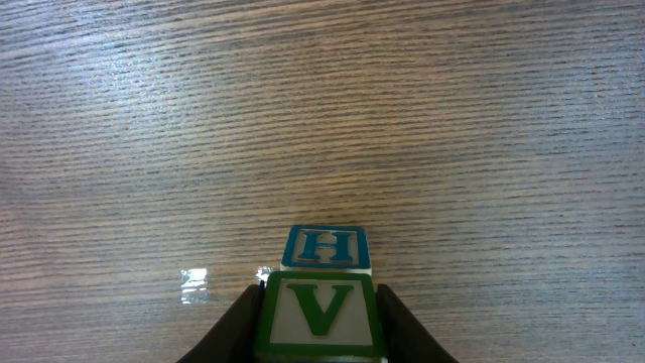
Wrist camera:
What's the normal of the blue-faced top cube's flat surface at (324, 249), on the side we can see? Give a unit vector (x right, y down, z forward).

(0.02, -0.94, -0.35)

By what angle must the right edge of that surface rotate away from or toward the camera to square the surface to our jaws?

Turn it 1° toward the camera

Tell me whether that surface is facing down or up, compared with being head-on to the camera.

Up

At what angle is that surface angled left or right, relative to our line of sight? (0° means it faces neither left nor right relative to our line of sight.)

3° right

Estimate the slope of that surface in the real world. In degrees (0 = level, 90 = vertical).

89°

